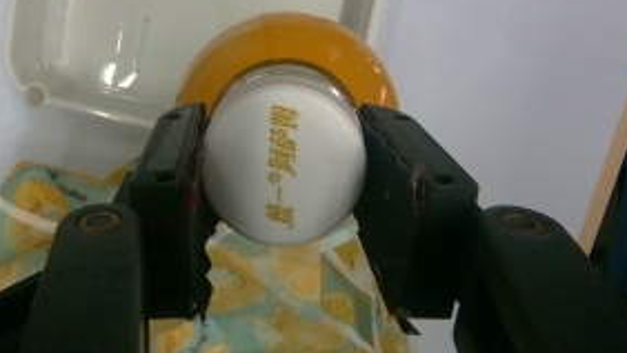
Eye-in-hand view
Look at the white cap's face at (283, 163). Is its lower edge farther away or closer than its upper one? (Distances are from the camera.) farther away
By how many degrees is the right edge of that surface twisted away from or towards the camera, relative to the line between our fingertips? 5° towards
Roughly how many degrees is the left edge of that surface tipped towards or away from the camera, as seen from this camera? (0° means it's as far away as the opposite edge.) 0°
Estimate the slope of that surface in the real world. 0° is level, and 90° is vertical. 2°
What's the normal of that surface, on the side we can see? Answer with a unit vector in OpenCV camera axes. x=0.06, y=0.30, z=-0.95
